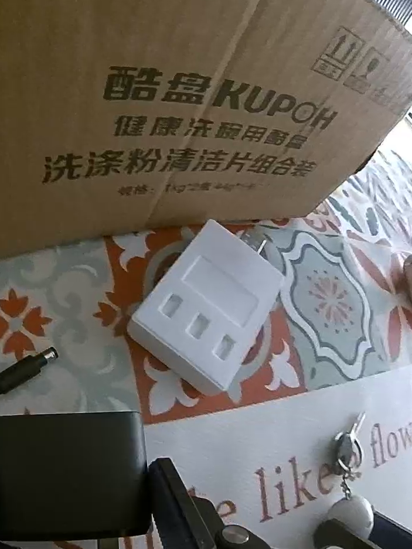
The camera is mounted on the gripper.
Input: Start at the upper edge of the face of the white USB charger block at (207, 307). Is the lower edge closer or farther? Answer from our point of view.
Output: Closer
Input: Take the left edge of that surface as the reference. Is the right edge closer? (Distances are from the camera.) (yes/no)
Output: No
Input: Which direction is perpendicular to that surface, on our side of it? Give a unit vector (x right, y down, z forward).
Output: (0.41, -0.49, -0.77)
